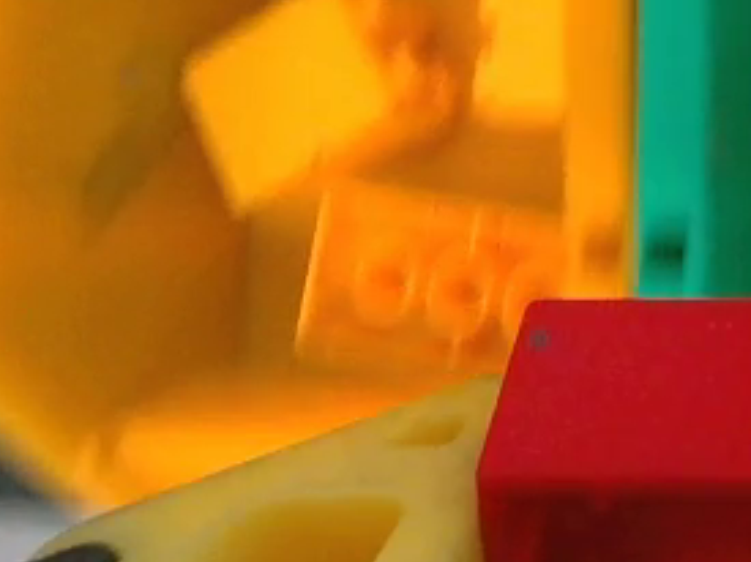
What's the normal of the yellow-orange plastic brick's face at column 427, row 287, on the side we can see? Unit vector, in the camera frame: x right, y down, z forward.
[-0.43, 0.06, -0.90]
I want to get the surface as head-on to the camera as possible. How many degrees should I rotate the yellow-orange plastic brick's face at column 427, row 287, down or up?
turn it 4° up
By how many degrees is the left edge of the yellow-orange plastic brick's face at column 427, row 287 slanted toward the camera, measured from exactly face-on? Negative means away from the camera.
-23
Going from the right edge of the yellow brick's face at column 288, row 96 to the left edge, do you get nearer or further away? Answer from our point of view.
further away
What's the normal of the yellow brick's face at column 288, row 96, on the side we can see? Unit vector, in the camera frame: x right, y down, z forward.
[-0.45, 0.04, -0.89]
